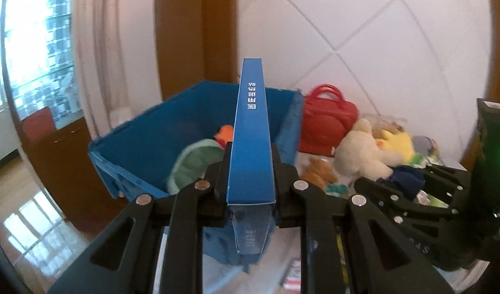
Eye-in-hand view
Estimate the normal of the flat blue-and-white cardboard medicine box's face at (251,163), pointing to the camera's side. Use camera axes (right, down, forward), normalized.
x=0.02, y=-0.69, z=-0.72
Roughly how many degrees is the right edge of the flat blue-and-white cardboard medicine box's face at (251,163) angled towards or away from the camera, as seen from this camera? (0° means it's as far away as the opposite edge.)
2 degrees away from the camera
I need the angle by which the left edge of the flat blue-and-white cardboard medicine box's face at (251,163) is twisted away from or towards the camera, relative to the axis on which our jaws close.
0 degrees
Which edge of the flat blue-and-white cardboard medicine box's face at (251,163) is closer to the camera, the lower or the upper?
The lower edge
